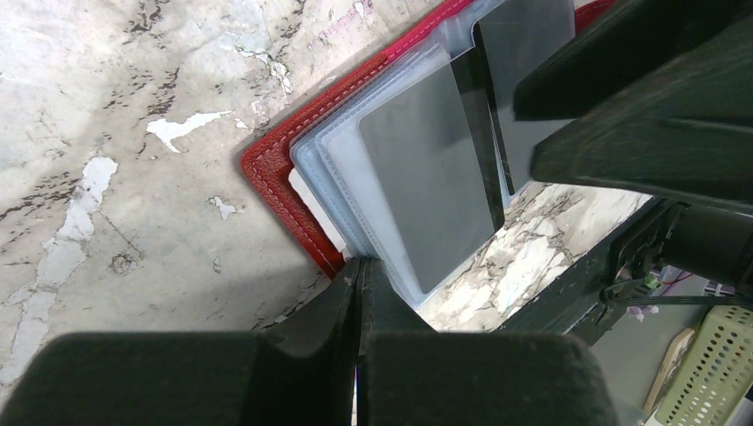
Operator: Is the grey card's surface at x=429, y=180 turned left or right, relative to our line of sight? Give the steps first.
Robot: Normal (right, down, forward): x=0.54, y=0.31, z=-0.78
Result: right
